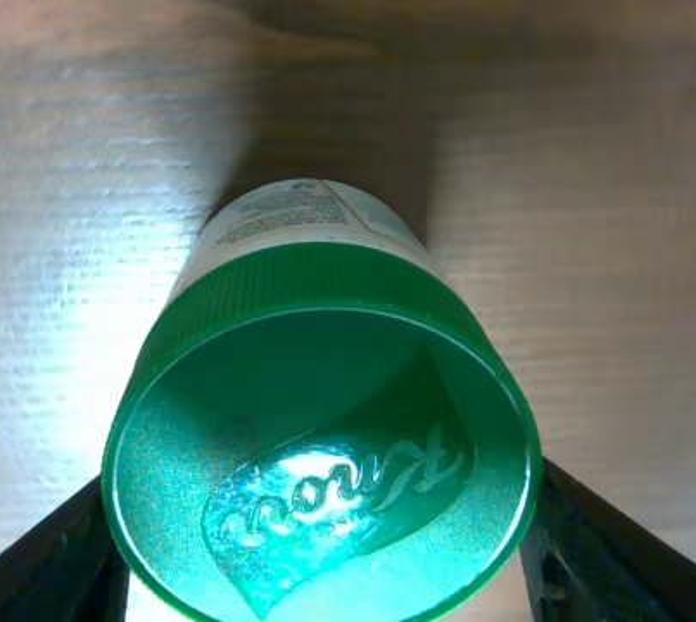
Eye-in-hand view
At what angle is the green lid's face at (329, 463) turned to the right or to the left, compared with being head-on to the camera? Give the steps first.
Normal (right, down, forward): [0.12, 0.26, -0.96]
Result: to the right by 6°

